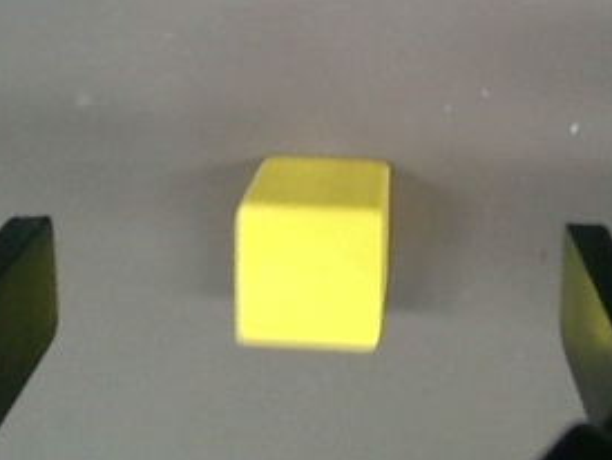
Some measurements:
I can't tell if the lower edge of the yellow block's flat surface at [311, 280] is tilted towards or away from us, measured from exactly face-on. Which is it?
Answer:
away from us
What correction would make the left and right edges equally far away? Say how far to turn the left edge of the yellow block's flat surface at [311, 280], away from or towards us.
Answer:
turn it towards us by 7 degrees
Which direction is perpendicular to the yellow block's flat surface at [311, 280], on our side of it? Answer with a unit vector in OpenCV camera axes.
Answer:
[-0.12, 0.40, -0.91]
